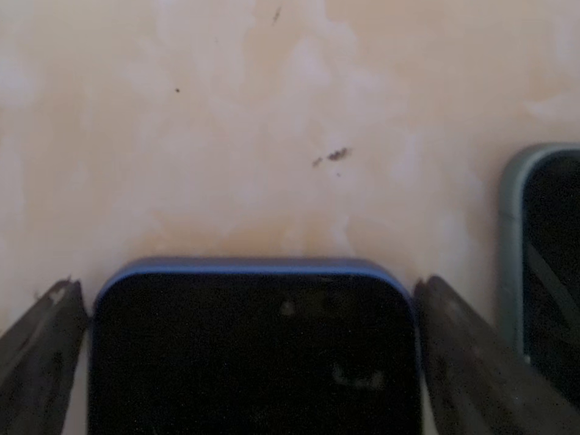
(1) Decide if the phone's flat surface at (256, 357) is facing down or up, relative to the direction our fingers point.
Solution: Up
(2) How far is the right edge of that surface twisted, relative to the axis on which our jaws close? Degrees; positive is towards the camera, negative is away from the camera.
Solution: 2
